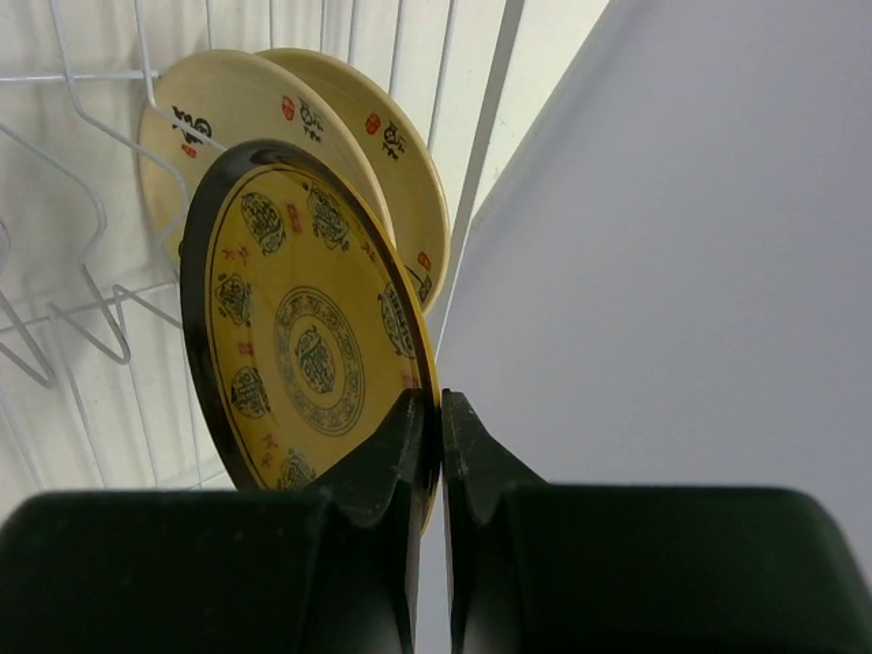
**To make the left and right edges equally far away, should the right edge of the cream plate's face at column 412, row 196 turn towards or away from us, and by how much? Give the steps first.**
Normal (right, down, forward): (-0.40, 0.46, -0.79)
Result: Turn it away from us by 27 deg.

